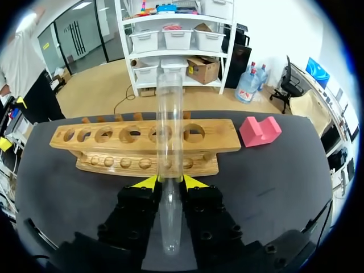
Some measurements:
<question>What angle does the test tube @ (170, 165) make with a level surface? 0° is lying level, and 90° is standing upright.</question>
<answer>27°</answer>
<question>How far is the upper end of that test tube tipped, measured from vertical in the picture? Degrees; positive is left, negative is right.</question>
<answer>0</answer>
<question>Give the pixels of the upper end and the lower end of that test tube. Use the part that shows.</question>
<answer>(170, 73) and (171, 254)</answer>
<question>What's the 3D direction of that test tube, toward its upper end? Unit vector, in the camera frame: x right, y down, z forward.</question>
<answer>[-0.01, -0.99, 0.11]</answer>
